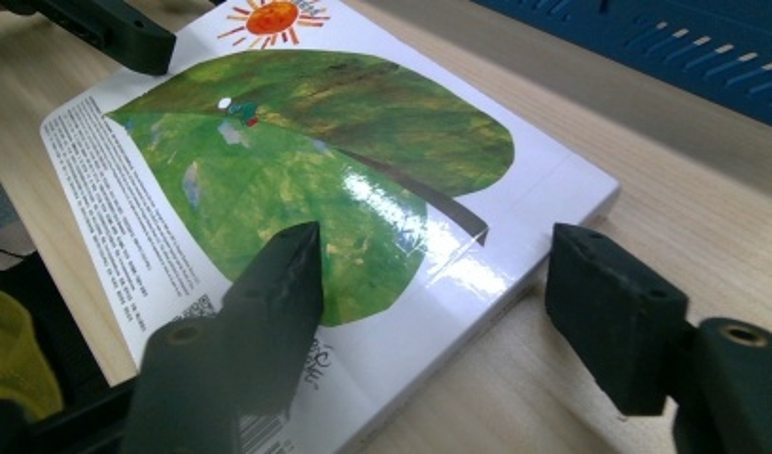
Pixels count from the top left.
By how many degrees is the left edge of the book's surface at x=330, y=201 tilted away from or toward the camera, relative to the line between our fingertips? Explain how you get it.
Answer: Normal (right, down, forward): [-0.21, -0.48, -0.85]
Line between the fingertips: [1.00, 0.01, -0.03]
Result: Away from the camera by 11 degrees.
